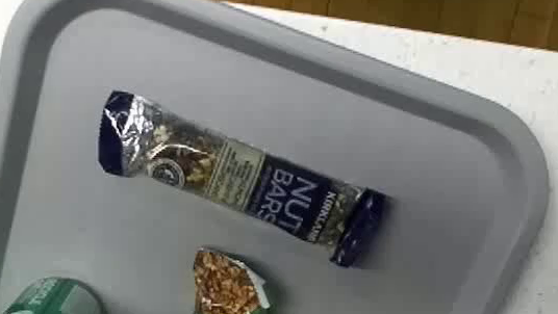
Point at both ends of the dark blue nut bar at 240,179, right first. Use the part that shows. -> 375,235 and 99,121
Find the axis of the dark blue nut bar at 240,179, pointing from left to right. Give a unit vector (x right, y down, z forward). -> x=0.93, y=0.38, z=0.02
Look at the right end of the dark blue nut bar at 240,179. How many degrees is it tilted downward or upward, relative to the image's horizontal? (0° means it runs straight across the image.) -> down by 22°
